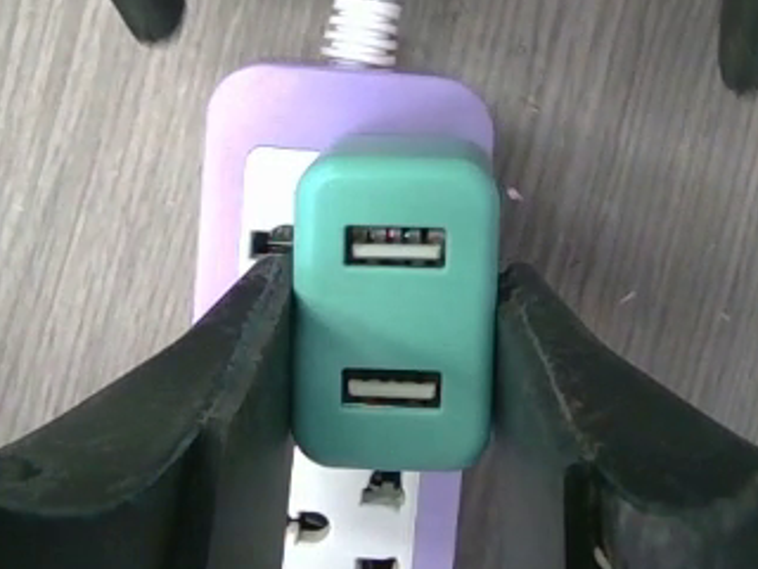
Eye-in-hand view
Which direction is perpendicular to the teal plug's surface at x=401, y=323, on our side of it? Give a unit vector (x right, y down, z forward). x=-0.02, y=0.17, z=-0.99
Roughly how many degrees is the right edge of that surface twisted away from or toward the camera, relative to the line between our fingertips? away by 1 degree
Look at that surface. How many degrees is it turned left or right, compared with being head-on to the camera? 0 degrees
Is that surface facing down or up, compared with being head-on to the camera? down
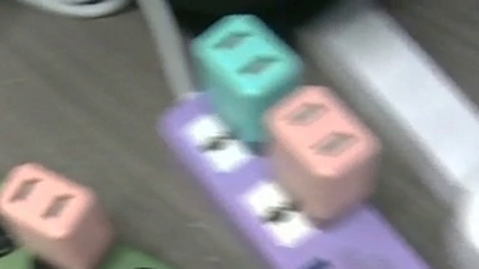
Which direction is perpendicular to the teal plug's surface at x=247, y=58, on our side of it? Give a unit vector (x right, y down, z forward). x=-0.08, y=-0.55, z=-0.83
